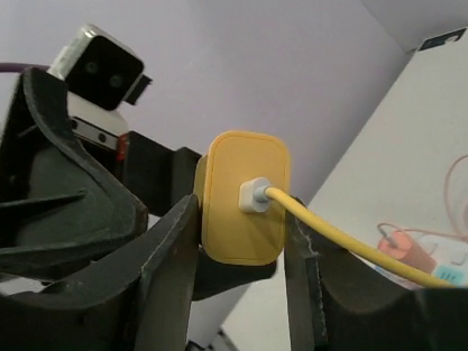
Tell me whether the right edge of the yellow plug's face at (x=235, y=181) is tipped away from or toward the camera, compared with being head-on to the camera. Away from the camera.
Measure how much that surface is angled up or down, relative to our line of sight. 10° up.
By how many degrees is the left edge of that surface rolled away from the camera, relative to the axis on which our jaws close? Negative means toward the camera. -17
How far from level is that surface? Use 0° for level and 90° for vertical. 78°.
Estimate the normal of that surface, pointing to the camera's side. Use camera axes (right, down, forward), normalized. x=0.23, y=-0.18, z=-0.96
